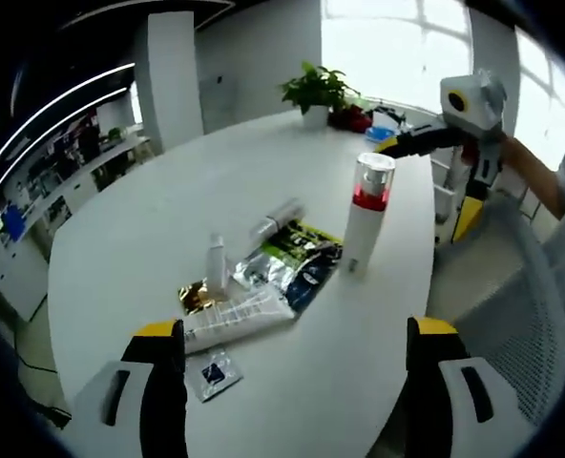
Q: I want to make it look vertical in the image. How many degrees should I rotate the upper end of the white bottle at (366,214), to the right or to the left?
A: turn it left by 13°
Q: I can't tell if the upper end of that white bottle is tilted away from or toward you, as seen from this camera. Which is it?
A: toward
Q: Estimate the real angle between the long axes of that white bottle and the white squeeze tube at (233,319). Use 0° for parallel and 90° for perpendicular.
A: 89°
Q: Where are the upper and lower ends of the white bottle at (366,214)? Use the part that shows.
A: (378,154) and (350,274)
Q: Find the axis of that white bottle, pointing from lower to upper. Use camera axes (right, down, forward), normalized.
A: (-0.03, -0.79, -0.61)
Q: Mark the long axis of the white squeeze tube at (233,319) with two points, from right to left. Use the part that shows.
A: (286,296) and (179,339)
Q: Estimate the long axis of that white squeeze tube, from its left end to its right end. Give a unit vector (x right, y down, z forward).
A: (0.88, -0.30, 0.38)
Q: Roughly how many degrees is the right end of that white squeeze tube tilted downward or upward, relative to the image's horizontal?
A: up by 22°
